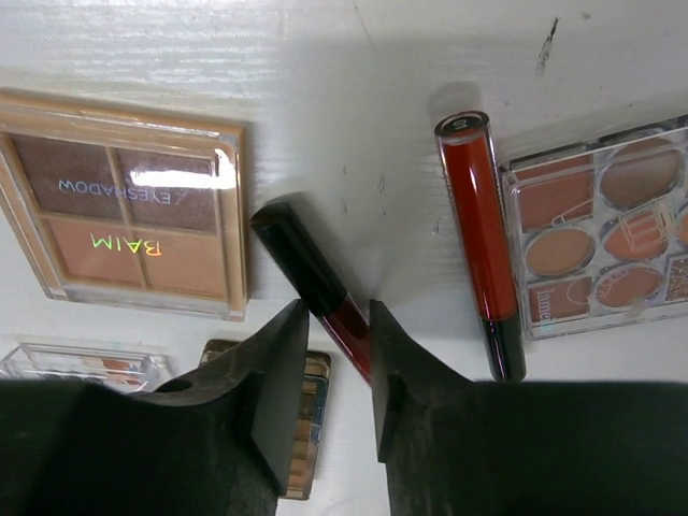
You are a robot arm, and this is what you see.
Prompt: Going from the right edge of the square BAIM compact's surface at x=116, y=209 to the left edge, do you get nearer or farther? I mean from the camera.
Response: farther

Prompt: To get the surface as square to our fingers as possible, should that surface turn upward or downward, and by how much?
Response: turn it 9 degrees downward

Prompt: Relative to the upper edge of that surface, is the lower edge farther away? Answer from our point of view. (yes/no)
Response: yes

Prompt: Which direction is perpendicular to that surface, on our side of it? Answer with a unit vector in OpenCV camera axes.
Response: x=-0.07, y=0.65, z=-0.75

